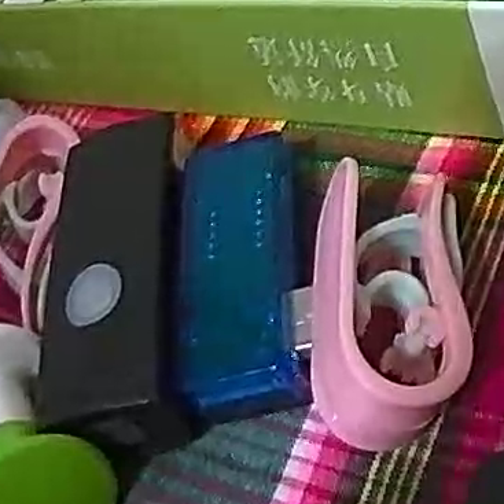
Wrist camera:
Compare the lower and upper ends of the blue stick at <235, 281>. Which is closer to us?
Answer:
Lower
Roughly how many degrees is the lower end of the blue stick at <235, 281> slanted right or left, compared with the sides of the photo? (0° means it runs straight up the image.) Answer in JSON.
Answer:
{"direction": "left", "degrees": 3}
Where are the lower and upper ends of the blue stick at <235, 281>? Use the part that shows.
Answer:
<232, 431> and <246, 130>
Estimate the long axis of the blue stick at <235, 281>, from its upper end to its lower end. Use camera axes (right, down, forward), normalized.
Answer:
(-0.05, 0.84, -0.55)
